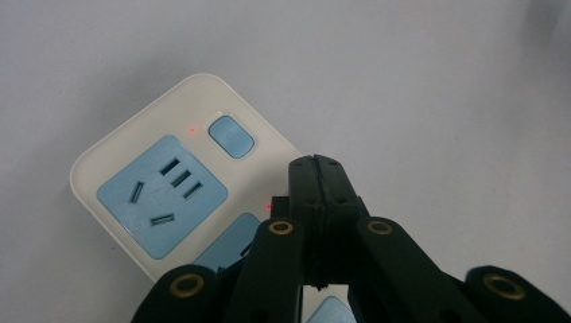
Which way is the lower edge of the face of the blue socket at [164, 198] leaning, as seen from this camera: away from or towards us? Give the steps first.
Normal (right, down, forward): x=0.16, y=-0.30, z=-0.94
Result: Towards us
